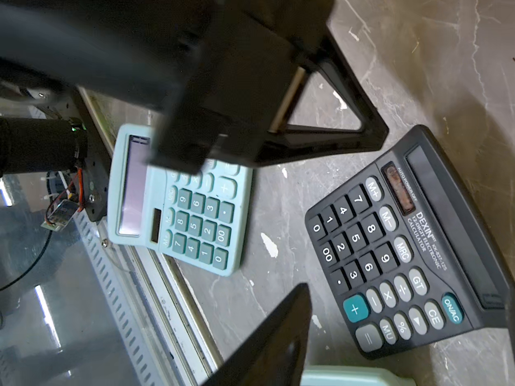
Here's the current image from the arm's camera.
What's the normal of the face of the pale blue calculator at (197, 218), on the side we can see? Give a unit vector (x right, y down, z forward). x=-0.65, y=0.15, z=-0.75
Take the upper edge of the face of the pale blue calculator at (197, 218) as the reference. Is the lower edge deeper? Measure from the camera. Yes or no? Yes.
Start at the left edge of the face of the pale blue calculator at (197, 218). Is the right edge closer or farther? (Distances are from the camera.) Closer.
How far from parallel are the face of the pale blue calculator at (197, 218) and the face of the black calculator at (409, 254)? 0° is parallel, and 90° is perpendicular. 18°.
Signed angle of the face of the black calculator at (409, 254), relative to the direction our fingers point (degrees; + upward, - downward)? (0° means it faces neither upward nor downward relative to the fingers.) 22
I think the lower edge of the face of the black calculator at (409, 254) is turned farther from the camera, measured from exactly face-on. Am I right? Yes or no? Yes.
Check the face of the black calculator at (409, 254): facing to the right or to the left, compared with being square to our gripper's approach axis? To the left.
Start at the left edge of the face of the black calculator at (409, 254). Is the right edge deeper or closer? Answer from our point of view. Closer.
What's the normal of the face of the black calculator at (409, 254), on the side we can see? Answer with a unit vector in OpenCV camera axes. x=-0.85, y=0.18, z=-0.50
